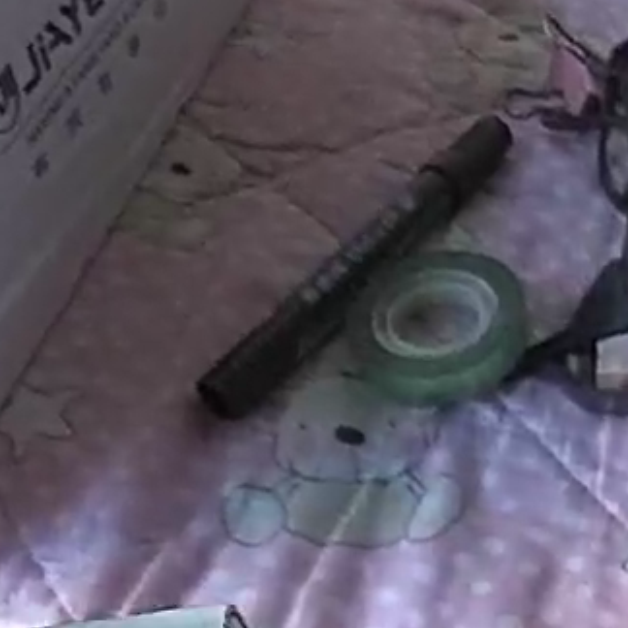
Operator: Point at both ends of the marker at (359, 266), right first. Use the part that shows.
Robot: (506, 122) and (210, 410)
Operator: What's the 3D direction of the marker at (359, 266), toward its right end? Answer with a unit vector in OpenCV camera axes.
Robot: (0.63, -0.60, 0.49)
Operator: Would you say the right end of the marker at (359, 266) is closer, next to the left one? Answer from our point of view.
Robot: no
